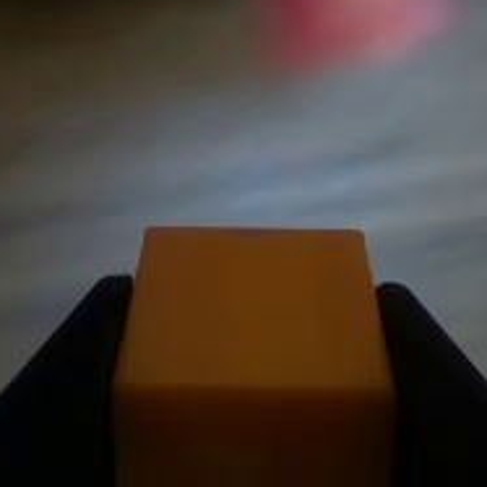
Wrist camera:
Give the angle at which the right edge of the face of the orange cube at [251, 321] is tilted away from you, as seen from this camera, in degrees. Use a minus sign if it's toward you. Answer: 2
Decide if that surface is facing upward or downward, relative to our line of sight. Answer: up
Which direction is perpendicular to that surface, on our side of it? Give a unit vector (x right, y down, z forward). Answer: (0.02, -0.81, -0.59)
